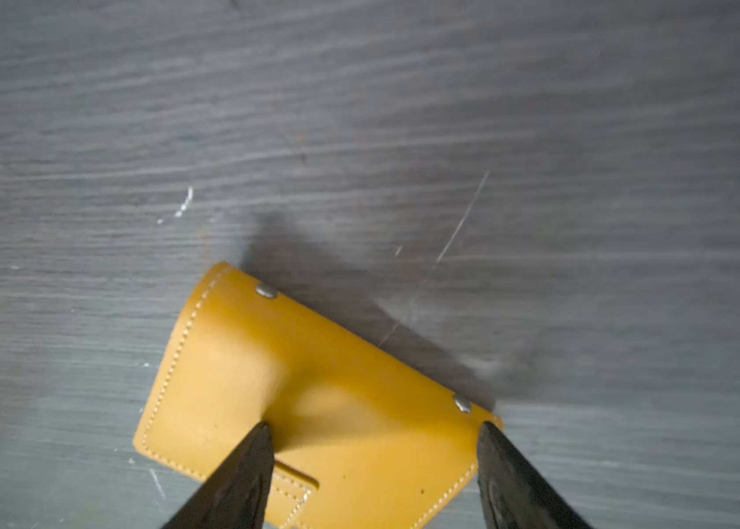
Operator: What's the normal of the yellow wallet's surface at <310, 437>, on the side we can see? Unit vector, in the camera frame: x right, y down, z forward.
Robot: [-0.11, 0.28, -0.95]
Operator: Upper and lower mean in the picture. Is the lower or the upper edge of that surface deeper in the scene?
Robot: Lower
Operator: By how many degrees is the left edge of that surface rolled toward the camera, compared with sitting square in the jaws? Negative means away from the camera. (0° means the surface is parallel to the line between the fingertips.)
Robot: -5
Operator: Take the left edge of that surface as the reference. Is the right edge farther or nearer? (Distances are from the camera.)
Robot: Nearer
